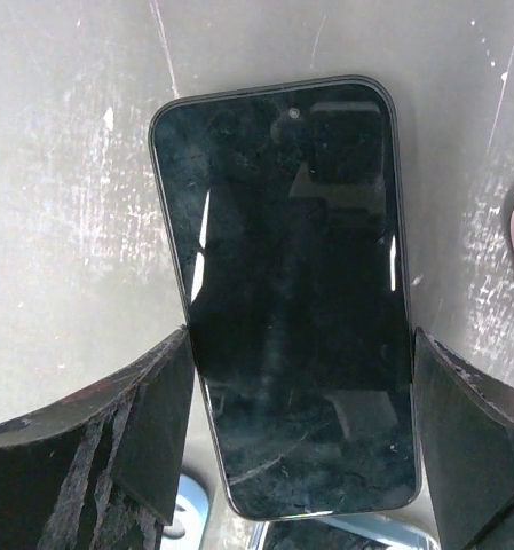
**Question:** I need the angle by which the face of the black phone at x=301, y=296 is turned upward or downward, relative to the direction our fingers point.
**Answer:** 35 degrees up.

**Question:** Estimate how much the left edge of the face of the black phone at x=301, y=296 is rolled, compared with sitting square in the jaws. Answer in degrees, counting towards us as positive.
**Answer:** -3

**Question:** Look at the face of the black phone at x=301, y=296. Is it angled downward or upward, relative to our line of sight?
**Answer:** Down.

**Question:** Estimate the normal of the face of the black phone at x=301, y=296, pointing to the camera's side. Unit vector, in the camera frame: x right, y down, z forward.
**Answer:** x=-0.17, y=0.26, z=-0.95

